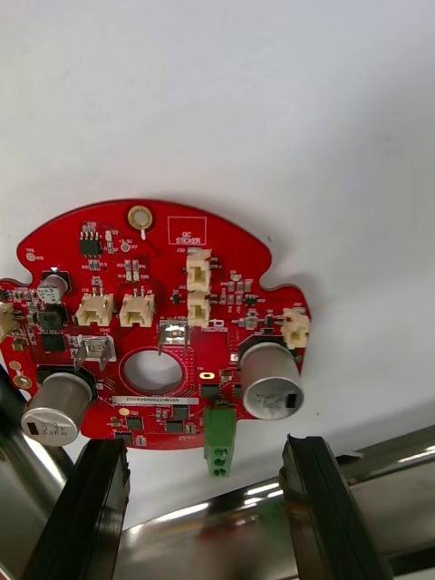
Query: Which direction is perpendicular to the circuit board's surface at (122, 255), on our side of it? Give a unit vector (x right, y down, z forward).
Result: x=0.02, y=0.50, z=-0.87
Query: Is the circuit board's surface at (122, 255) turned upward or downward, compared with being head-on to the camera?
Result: Downward
